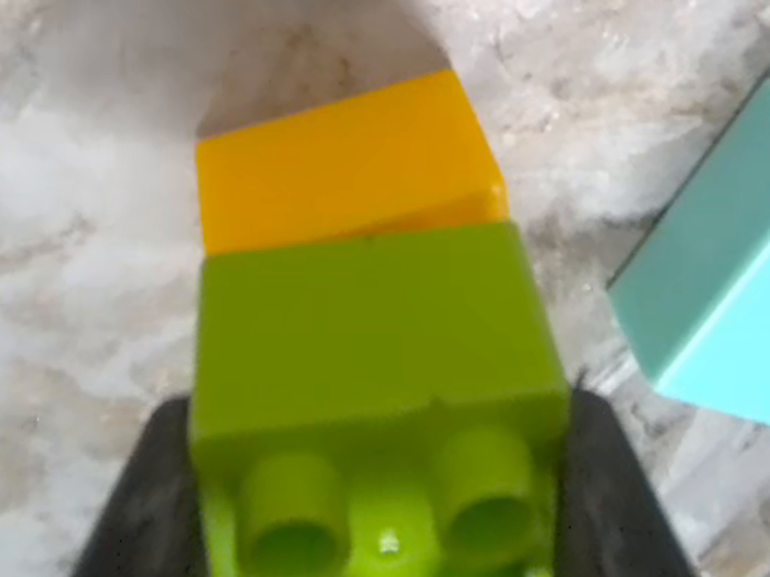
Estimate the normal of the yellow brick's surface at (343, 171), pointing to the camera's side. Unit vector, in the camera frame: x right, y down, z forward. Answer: (-0.17, -0.63, -0.76)
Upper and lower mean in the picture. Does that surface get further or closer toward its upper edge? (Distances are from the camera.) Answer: further
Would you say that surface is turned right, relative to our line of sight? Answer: no
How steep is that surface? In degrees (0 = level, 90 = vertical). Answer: 89°
